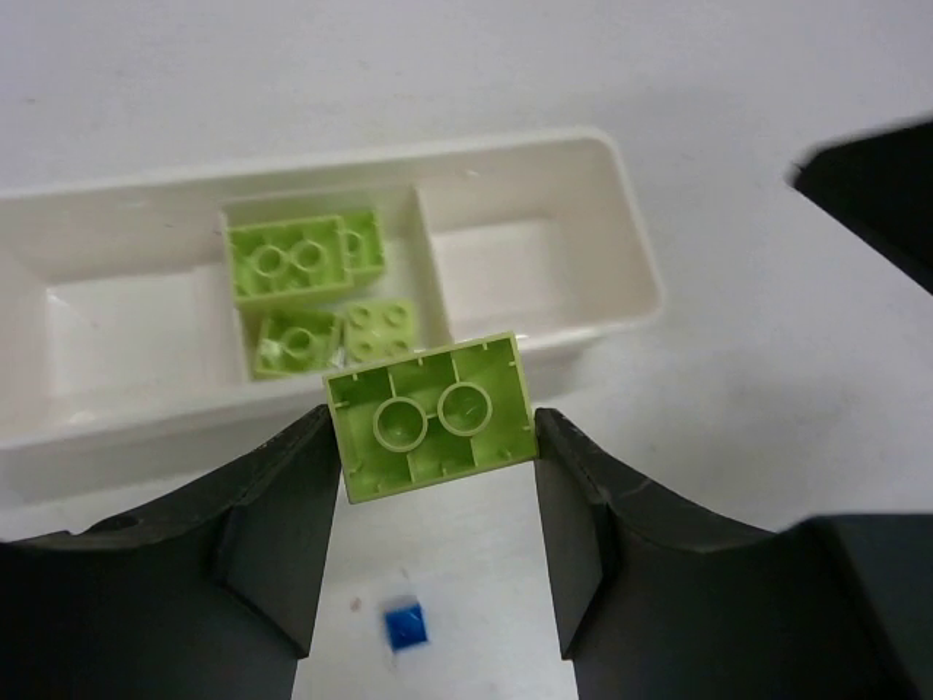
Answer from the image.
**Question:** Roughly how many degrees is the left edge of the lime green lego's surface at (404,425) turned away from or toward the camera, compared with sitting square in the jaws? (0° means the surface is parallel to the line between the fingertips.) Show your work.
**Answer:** Normal (right, down, forward): (0.10, -0.14, -0.98)
Line between the fingertips: (1.00, -0.01, -0.01)
Result: Toward by 7 deg

